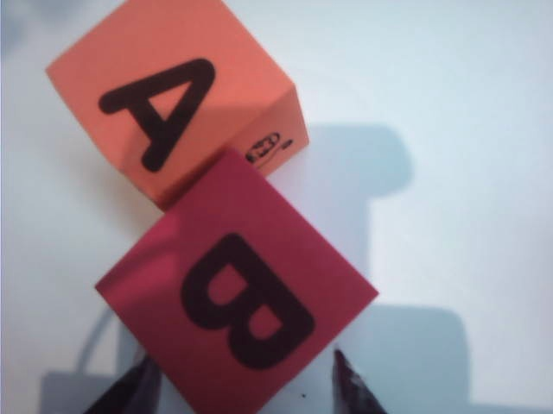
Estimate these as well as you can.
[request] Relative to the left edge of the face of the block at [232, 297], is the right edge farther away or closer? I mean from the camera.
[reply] closer
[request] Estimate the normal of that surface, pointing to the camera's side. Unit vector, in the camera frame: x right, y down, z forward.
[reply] [-0.14, -0.11, -0.98]
